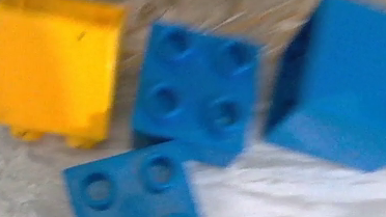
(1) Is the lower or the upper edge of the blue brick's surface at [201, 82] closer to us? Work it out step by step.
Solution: Normal (right, down, forward): [0.12, -0.35, -0.93]
Result: the lower edge
